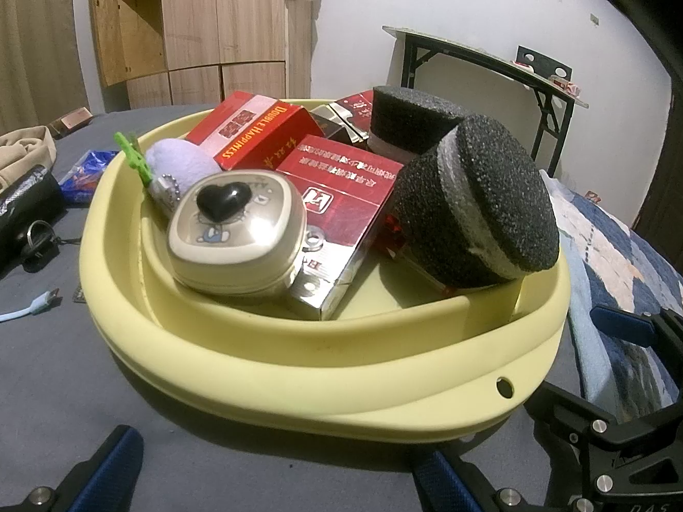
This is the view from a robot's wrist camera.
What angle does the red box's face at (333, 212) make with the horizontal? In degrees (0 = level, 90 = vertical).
20 deg.
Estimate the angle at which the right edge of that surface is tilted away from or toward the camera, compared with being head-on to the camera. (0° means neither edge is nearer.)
3 deg toward.
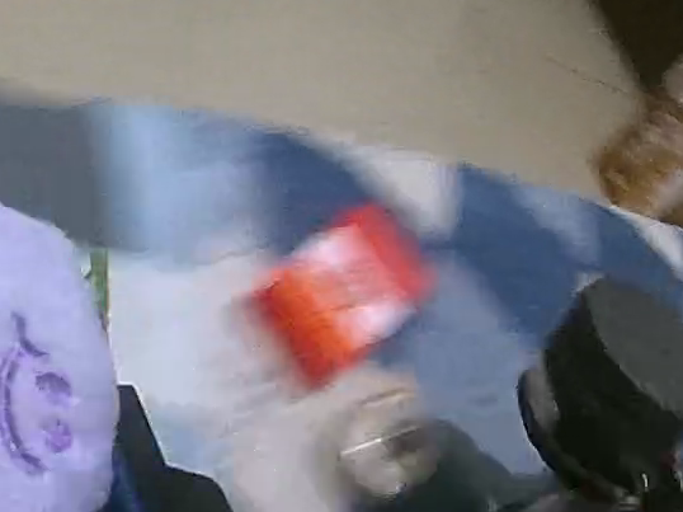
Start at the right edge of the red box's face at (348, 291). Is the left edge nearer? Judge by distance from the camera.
Yes.
